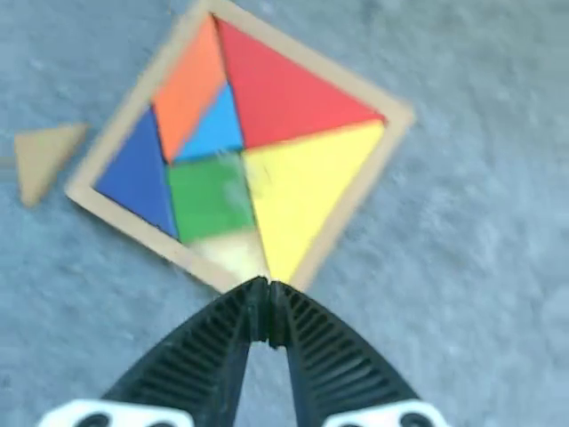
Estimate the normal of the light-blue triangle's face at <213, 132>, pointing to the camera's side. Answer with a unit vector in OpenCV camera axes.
(-0.04, -0.07, -1.00)
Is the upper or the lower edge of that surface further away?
Upper
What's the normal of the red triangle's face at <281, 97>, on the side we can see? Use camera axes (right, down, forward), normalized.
(-0.02, -0.08, -1.00)
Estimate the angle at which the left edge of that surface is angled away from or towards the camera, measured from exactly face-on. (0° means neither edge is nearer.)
Away by 2 degrees
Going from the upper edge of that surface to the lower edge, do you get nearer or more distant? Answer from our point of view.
Nearer
